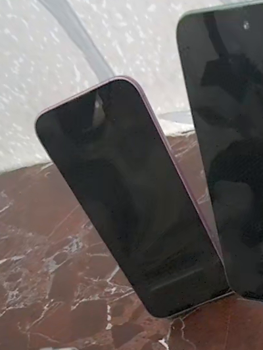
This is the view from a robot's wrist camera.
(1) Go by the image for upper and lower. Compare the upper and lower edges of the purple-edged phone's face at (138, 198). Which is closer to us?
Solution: The upper edge.
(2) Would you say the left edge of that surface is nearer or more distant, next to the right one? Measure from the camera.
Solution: More distant.
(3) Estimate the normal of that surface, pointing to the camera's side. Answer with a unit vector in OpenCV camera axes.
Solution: x=-0.24, y=0.27, z=-0.93
